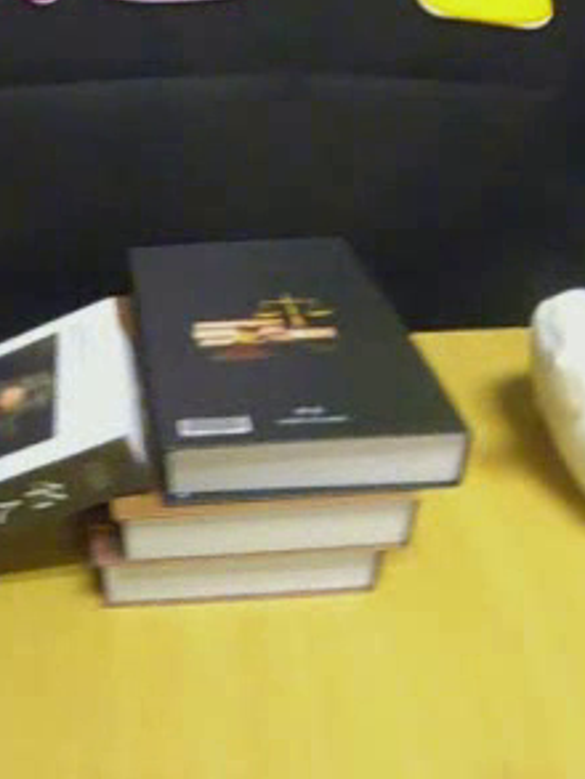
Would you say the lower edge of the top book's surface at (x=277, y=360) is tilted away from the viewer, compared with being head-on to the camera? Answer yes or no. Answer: No.
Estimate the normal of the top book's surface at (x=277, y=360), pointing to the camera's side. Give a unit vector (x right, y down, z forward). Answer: x=0.05, y=-0.84, z=-0.54
